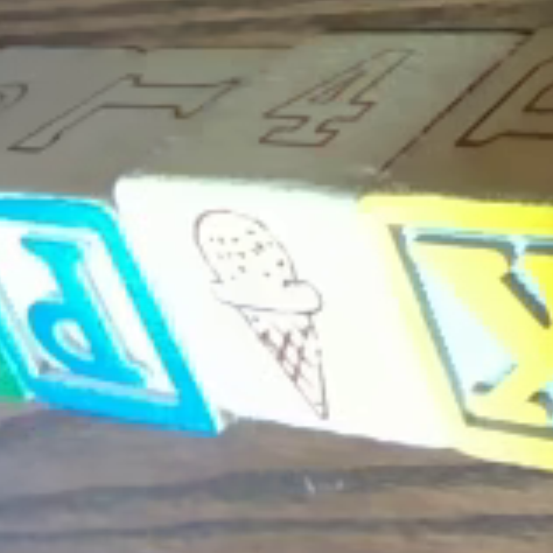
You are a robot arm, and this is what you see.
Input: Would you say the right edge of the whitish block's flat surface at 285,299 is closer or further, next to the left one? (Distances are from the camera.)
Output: closer
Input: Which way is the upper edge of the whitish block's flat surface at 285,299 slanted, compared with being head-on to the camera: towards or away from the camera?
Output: towards
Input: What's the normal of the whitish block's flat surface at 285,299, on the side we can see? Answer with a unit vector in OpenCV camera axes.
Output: x=-0.63, y=0.57, z=-0.52
